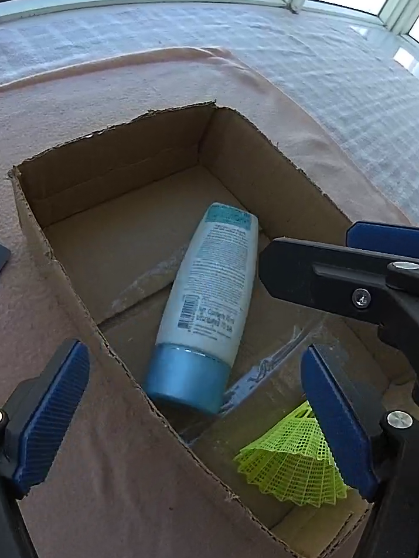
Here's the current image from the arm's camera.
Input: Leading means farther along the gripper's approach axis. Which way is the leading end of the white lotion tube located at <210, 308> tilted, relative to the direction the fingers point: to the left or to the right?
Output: Right
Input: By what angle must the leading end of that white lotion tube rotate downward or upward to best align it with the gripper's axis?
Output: Turn it 34 deg down
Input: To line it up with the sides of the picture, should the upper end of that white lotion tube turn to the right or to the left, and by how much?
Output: Turn it 15 deg left
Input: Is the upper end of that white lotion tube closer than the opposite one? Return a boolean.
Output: False
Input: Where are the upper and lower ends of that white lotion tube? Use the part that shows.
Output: <236, 207> and <181, 408>
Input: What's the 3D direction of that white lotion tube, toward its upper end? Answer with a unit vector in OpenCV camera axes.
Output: [0.22, -0.78, 0.58]
